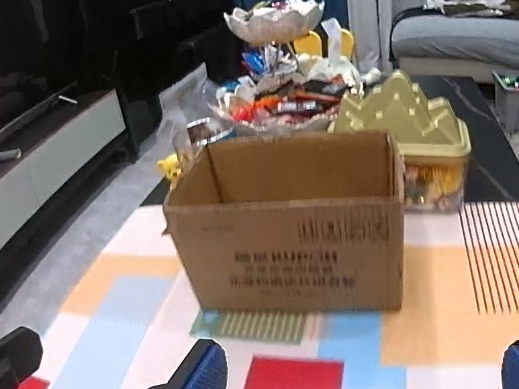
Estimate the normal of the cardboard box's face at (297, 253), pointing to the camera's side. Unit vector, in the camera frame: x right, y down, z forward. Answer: (-0.22, 0.56, -0.80)
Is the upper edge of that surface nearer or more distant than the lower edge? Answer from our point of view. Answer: Nearer
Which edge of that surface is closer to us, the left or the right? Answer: The right edge
